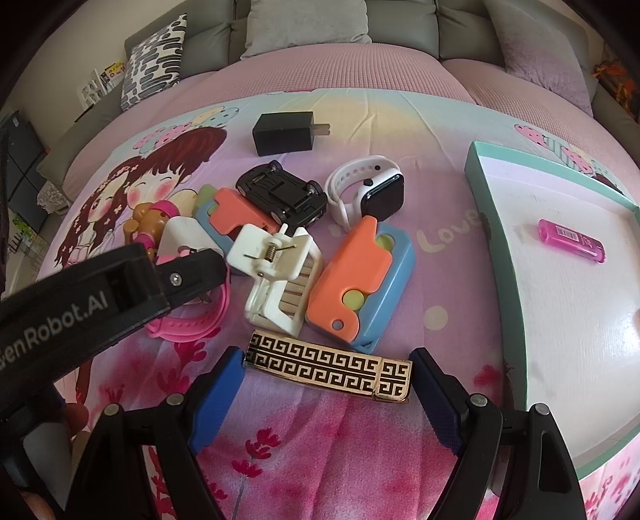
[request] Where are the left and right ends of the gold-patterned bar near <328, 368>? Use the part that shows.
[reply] <247, 347> and <410, 383>
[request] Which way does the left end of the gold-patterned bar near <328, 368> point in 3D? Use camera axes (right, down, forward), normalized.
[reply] (-0.96, -0.13, 0.26)
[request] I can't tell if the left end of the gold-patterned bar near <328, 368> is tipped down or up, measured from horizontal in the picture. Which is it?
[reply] up
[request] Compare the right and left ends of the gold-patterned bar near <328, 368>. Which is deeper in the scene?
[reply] left
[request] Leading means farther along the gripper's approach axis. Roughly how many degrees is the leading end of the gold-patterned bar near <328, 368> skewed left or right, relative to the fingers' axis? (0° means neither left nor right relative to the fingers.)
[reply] 74° left
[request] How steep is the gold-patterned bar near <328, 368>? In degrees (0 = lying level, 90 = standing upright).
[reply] 2°
